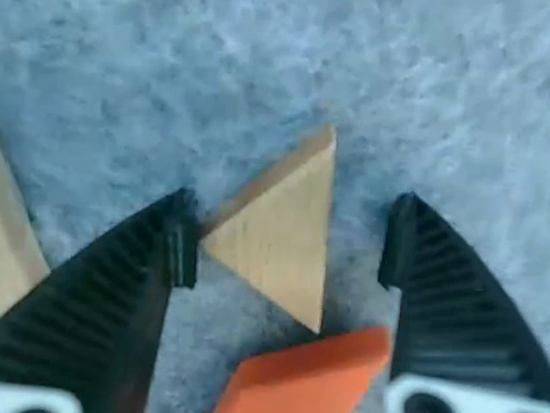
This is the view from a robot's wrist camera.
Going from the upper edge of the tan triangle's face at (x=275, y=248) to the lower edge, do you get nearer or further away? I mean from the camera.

Further away.

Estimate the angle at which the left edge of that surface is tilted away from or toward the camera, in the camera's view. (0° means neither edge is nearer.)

Toward by 3 degrees.

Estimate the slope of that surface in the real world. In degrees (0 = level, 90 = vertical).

2 degrees.

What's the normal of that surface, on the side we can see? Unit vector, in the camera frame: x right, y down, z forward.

[0.04, 0.57, -0.82]

